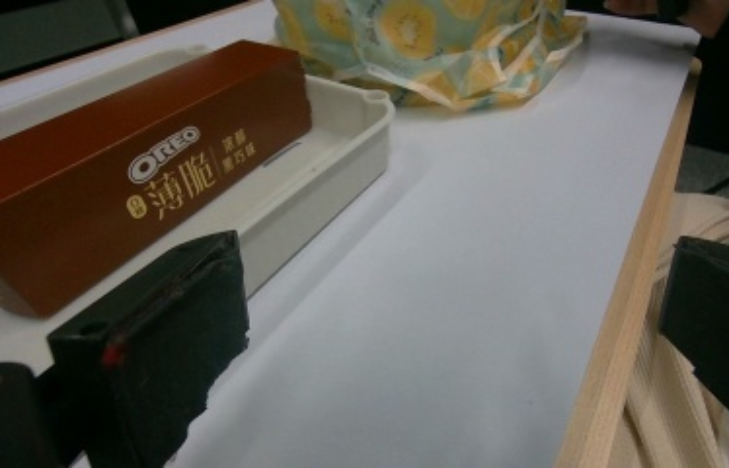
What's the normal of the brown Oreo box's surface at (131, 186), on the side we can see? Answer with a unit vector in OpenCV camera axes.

[0.82, 0.31, -0.49]

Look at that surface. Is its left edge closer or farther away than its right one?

Closer.

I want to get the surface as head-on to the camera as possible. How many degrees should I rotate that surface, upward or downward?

Turn it upward by 16 deg.

